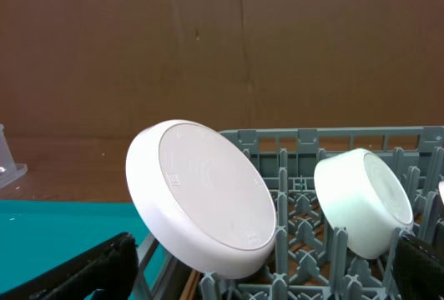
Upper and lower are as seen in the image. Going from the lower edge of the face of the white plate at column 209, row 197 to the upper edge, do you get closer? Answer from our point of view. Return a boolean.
false

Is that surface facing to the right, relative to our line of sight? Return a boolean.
true

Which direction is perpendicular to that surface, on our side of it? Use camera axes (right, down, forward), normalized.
x=0.66, y=-0.60, z=-0.46

